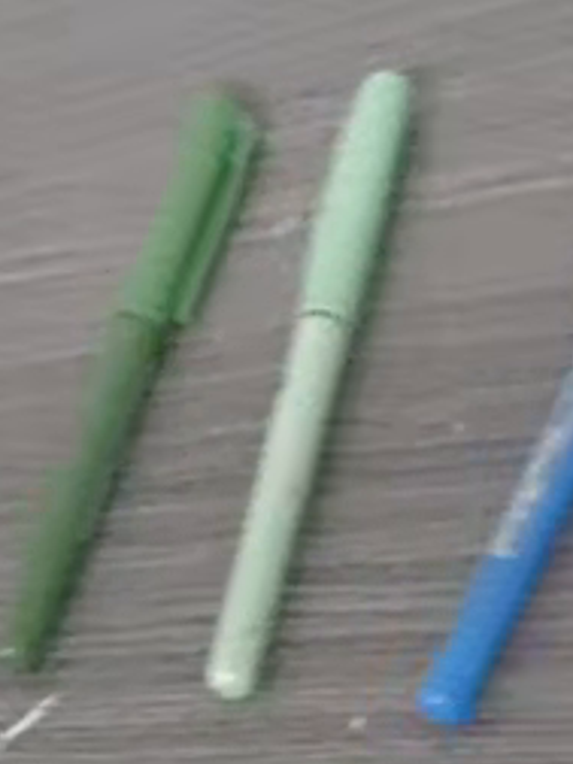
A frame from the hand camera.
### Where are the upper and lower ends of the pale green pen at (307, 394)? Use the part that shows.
(391, 69) and (228, 699)

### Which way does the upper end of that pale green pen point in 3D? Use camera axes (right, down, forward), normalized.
(0.24, -0.86, 0.45)

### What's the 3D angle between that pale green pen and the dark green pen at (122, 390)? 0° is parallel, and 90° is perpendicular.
8°

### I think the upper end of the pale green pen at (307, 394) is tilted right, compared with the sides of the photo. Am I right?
Yes

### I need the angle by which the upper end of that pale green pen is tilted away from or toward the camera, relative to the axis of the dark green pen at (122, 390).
5° away from the camera

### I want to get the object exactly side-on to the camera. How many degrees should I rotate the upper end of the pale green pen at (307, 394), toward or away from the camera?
Turn it 27° toward the camera

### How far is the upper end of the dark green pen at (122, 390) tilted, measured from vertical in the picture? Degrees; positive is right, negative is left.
22

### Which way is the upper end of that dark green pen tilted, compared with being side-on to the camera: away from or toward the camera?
Away from the camera

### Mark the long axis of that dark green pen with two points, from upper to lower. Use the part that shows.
(241, 98) and (8, 667)

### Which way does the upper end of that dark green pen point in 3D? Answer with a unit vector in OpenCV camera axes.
(0.36, -0.85, 0.38)

